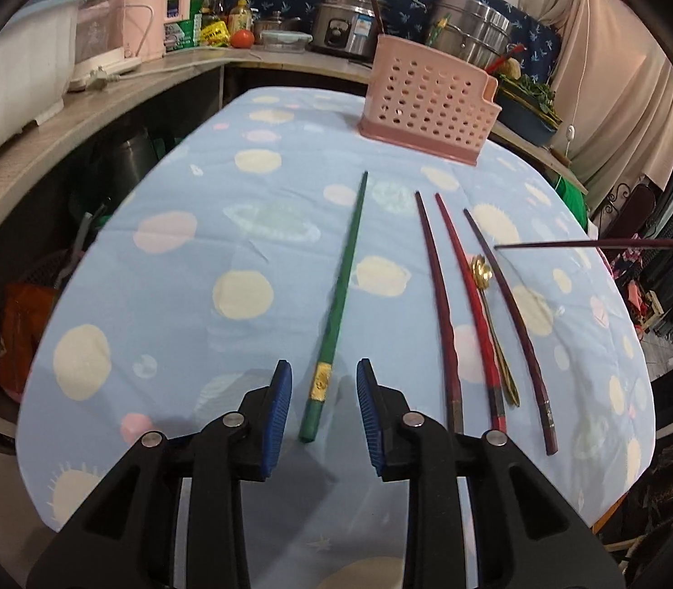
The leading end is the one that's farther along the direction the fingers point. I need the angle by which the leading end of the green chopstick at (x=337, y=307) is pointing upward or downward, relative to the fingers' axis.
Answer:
Up by 38°.
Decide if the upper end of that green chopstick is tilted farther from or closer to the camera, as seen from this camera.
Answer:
Farther.
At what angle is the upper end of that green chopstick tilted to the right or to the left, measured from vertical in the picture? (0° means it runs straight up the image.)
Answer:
Right by 12°.
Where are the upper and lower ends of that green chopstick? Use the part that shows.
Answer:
(x=365, y=171) and (x=306, y=443)
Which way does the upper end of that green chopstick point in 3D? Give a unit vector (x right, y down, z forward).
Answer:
[0.18, -0.78, 0.59]
